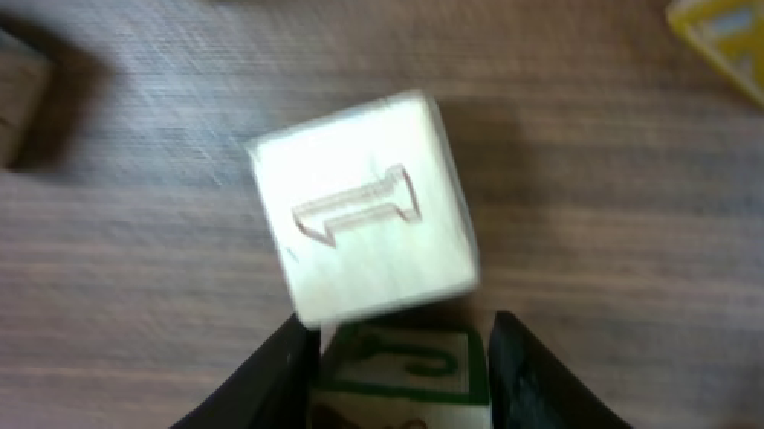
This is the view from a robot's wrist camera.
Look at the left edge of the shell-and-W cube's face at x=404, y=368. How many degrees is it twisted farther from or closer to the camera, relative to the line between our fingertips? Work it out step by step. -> Normal (right, down, forward): x=0.04, y=-0.99, z=-0.15
Line between the fingertips: x=1.00, y=0.01, z=-0.05
Result: Closer to the camera by 2 degrees
